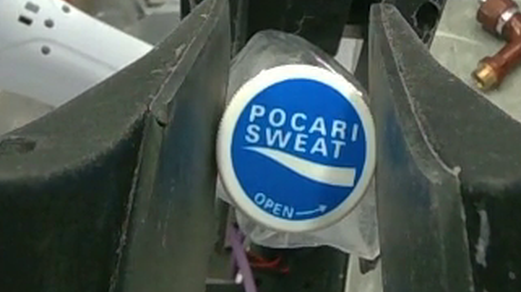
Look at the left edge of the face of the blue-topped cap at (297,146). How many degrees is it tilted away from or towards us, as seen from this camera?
away from us by 1 degree
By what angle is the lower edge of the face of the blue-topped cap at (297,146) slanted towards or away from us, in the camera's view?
away from us by 19 degrees
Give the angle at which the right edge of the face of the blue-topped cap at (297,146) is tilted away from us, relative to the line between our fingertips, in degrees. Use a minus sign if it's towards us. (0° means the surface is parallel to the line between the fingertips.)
2
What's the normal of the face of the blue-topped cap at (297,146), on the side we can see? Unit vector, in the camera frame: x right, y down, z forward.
x=-0.07, y=0.32, z=-0.94
